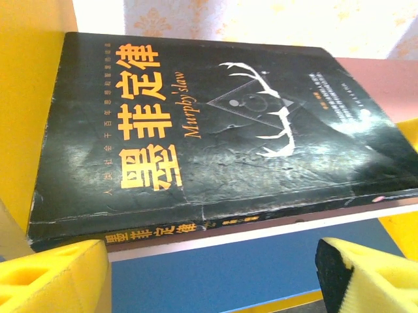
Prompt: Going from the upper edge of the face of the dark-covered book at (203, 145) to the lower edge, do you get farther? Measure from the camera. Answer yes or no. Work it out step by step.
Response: Normal (right, down, forward): [0.17, -0.62, -0.77]
Result: no

